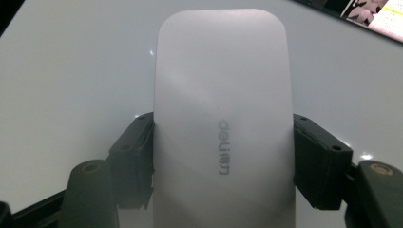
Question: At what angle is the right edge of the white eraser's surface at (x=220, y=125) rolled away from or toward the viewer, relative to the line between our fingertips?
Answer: Toward by 2°

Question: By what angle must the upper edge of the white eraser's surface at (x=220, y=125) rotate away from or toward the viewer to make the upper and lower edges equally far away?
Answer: Turn it toward the viewer by 4°

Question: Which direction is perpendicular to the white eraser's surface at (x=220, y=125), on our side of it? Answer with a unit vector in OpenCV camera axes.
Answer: (-0.02, -0.12, -0.99)

